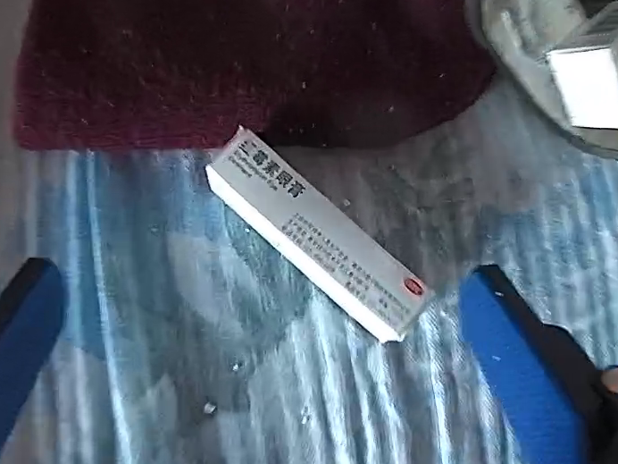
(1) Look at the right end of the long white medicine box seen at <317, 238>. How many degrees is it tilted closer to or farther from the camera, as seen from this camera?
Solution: 3 degrees farther.
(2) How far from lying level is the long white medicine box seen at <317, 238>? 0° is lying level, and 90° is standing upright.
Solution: 2 degrees.
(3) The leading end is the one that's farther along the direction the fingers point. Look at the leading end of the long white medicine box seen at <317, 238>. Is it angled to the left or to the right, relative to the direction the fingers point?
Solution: Left.
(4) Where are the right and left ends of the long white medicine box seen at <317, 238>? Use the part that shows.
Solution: <416, 324> and <219, 150>
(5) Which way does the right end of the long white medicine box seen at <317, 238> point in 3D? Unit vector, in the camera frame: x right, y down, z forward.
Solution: x=0.75, y=0.66, z=0.02
